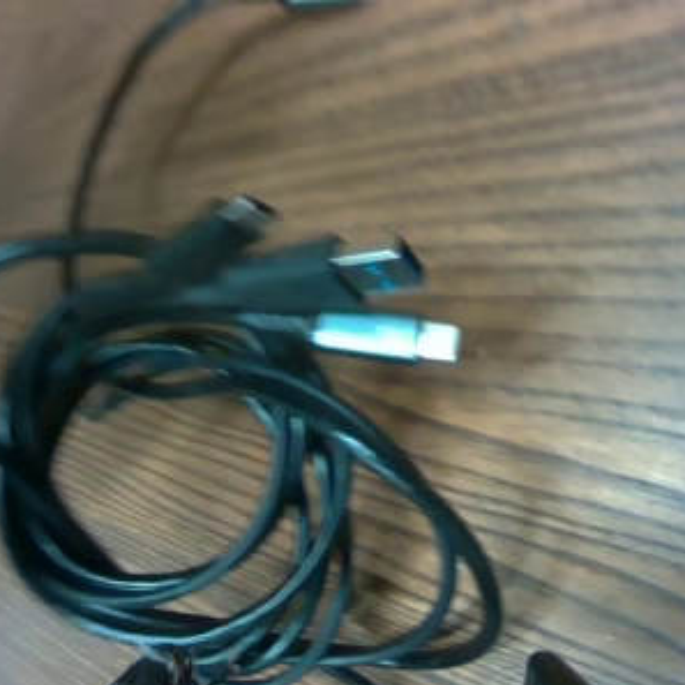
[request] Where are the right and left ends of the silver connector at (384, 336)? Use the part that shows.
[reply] (459, 343) and (310, 330)
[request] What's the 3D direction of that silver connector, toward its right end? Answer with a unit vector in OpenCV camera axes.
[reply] (0.99, 0.08, -0.06)
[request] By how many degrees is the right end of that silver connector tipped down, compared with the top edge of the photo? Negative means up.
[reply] 5
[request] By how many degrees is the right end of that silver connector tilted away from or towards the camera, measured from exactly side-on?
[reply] 0°.
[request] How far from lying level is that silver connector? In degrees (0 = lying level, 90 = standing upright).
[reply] 34°.
